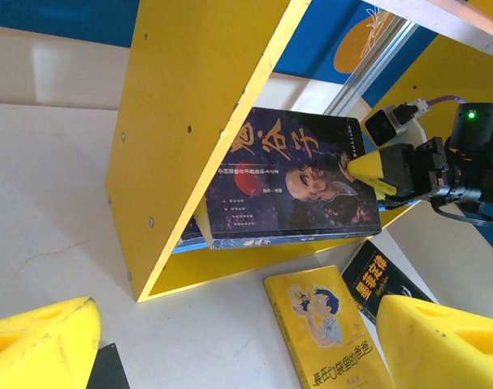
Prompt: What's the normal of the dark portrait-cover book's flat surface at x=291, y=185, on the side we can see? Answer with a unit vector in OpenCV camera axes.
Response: (0.38, -0.31, -0.87)

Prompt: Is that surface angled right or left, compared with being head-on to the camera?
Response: right

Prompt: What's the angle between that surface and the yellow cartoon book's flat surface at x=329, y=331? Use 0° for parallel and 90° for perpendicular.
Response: 19 degrees

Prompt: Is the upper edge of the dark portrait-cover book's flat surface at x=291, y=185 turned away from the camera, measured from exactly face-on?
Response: yes

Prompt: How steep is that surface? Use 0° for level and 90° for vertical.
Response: 19 degrees

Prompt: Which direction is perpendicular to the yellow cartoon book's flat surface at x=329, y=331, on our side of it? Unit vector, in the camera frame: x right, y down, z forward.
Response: (0.38, -0.59, -0.71)

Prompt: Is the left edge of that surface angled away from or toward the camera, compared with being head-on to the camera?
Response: toward

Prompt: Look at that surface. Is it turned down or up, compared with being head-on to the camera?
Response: up

